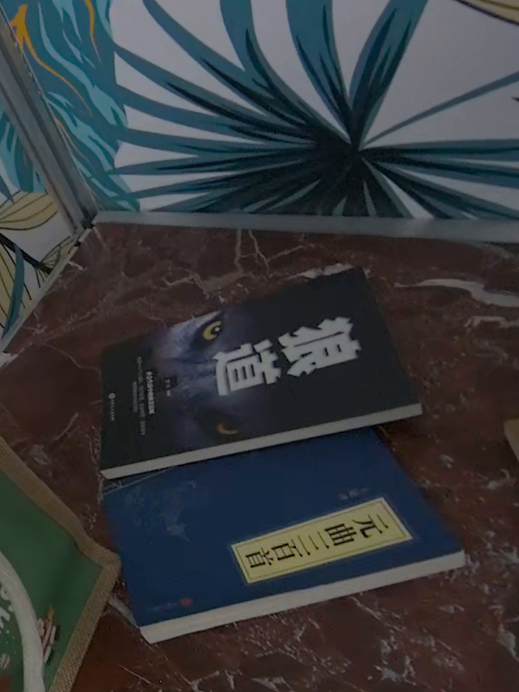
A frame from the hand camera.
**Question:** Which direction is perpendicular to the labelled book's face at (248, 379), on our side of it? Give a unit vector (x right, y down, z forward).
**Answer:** (-0.24, -0.67, -0.70)

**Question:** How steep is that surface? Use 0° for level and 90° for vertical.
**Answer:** 6°.

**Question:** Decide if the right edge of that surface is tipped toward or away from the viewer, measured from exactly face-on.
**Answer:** Toward.

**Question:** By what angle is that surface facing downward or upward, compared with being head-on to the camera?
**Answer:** Up by 41°.

